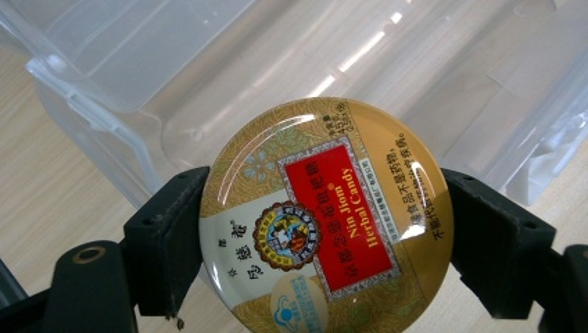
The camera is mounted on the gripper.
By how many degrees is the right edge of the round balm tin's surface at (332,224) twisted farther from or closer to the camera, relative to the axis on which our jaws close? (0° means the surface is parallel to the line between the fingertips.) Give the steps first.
Normal (right, down, forward): [0.00, -0.09, -1.00]
Line between the fingertips: [1.00, 0.00, 0.00]
Result: 0°
